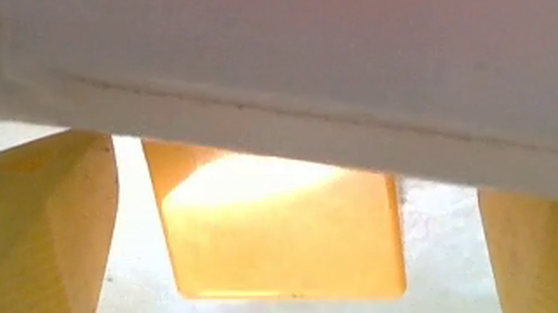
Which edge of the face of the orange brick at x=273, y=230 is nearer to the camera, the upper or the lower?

Upper

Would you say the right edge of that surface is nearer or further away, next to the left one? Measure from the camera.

Nearer

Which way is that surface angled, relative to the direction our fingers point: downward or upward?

Up

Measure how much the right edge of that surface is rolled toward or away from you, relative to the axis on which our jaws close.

6 degrees toward

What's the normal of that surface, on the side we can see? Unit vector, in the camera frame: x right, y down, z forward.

x=-0.12, y=0.57, z=-0.82

